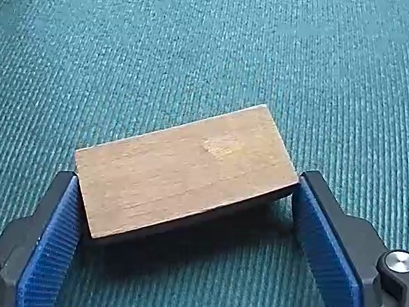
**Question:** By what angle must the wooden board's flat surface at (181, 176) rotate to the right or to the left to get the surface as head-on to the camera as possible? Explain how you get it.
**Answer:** Normal (right, down, forward): [0.01, -0.37, -0.93]
Result: turn it 3 deg right

